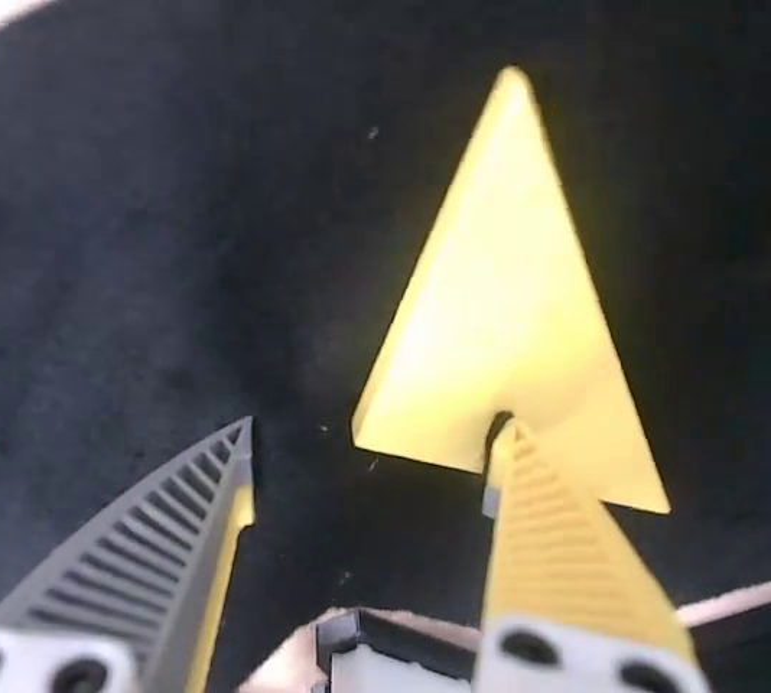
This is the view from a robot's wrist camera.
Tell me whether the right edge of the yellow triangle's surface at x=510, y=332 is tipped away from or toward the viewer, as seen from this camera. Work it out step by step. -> Normal (right, down, forward): (0.13, 0.52, -0.84)
Result: away
